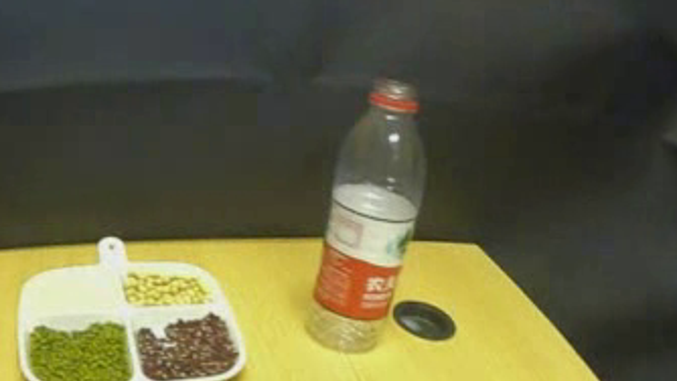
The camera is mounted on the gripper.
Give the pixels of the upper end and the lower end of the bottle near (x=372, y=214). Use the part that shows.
(x=393, y=80) and (x=338, y=349)
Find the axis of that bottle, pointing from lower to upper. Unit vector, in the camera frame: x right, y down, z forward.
[0.19, -0.97, -0.17]
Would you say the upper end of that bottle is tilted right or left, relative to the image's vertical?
Right.
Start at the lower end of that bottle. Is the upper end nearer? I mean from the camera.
Yes.
